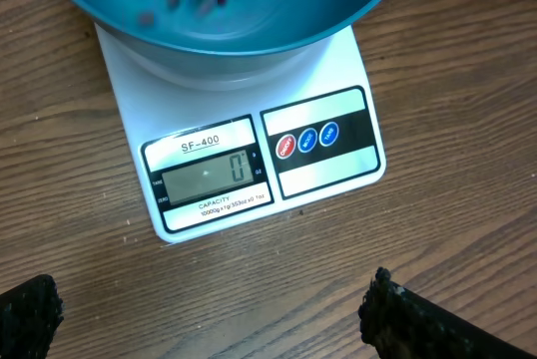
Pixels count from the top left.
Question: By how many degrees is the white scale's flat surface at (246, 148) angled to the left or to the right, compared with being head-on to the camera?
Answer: 11 degrees to the right

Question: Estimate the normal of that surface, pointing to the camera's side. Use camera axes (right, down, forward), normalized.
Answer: x=0.26, y=0.04, z=-0.96

